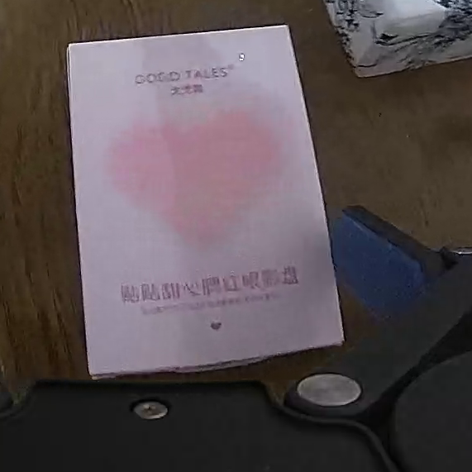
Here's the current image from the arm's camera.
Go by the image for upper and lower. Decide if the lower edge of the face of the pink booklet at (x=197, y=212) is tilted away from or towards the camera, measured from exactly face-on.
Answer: Towards
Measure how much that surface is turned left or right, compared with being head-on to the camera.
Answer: 3° right
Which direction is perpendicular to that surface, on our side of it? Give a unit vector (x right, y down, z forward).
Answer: (0.10, -0.17, -0.98)
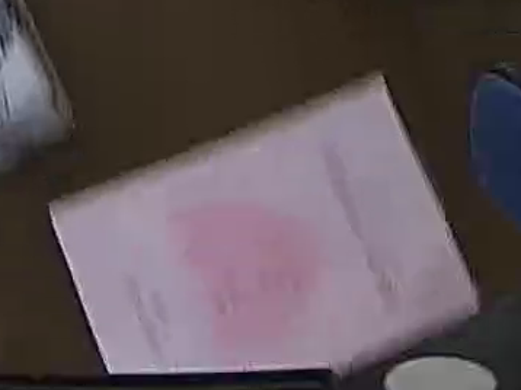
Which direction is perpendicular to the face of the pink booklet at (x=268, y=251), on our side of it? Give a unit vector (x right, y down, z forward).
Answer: (0.01, -0.05, -1.00)
